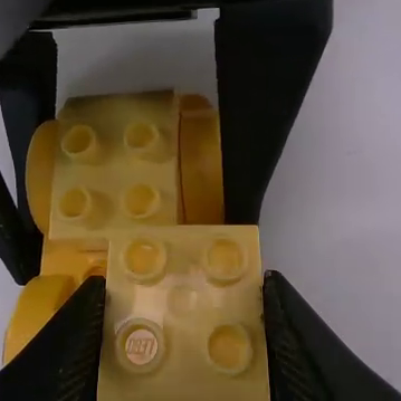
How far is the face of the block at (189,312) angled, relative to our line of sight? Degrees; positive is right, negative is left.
-3

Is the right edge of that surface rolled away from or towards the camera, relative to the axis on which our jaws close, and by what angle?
towards the camera by 4 deg

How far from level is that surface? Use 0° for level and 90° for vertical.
4 deg

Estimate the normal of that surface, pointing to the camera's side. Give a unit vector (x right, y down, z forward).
(-0.03, -0.33, -0.94)

